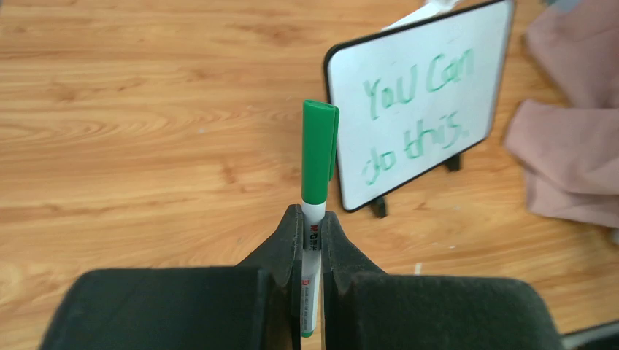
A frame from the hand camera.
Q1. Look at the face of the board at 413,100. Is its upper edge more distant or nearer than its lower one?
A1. nearer

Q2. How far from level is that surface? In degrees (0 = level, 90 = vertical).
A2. 55 degrees

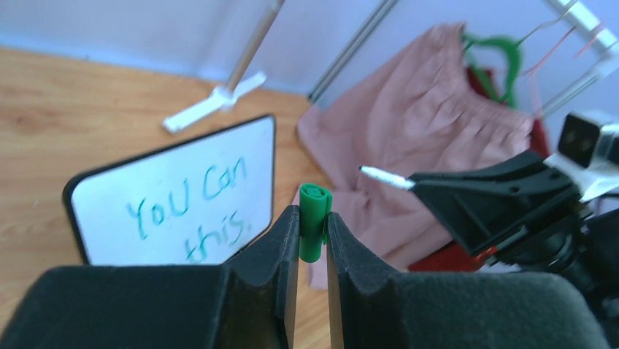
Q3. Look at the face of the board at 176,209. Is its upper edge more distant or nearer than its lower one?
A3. nearer

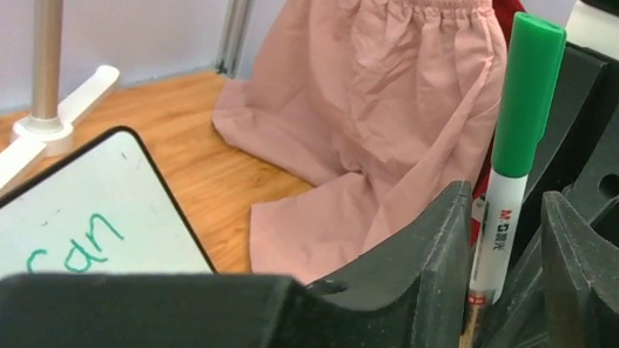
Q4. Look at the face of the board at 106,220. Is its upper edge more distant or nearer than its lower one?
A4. more distant

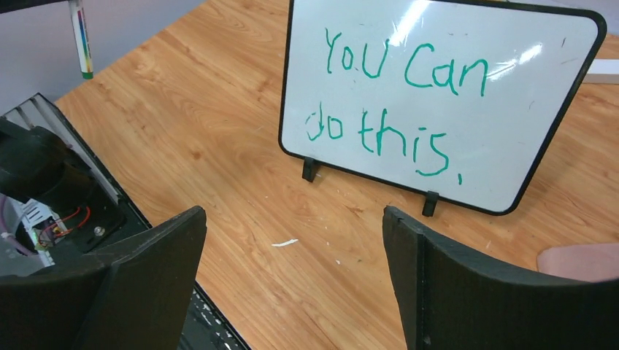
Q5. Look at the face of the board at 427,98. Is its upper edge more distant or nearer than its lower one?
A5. nearer

